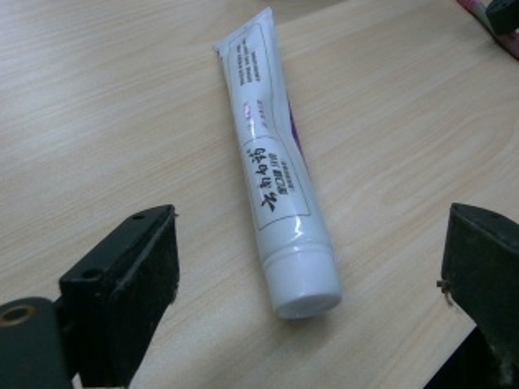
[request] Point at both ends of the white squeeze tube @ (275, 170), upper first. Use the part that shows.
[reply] (238, 15) and (309, 316)
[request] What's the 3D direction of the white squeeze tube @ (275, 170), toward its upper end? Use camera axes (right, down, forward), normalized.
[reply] [-0.15, -0.79, 0.59]
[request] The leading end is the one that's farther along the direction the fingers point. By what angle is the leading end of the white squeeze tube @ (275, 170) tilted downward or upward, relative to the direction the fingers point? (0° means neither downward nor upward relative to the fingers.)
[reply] 37° upward
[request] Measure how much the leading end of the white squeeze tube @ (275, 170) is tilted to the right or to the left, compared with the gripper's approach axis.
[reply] 14° to the left
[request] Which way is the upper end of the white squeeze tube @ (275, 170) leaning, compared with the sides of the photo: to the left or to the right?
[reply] to the left
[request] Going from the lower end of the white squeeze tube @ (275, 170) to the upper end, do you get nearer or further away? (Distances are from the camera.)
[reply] further away
